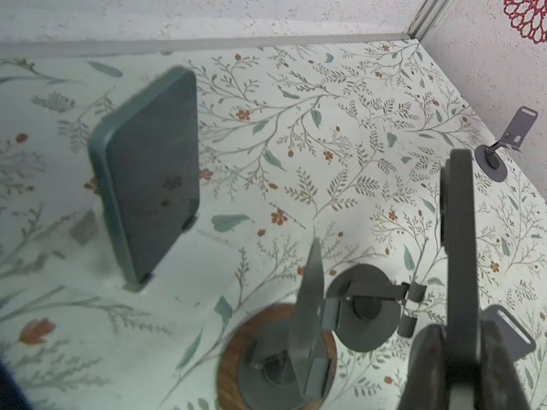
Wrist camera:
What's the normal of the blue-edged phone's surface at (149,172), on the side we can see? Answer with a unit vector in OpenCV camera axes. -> [0.92, 0.34, -0.17]
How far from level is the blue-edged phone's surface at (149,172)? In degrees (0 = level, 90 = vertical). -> 78°
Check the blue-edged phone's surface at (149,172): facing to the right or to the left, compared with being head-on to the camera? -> Right
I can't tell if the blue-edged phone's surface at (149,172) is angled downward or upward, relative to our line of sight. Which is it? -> Down
